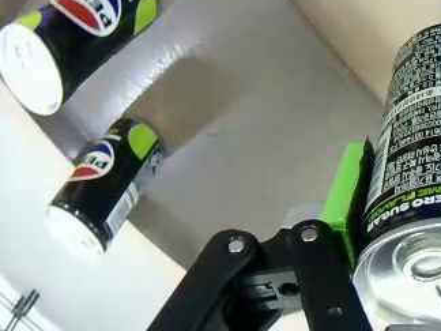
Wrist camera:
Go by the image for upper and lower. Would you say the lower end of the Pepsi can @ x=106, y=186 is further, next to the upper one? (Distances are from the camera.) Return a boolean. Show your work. Ends: lower x=67, y=248; upper x=147, y=124
Axis, upper to lower (right, down, forward): x=-0.35, y=0.69, z=-0.64
Result: false
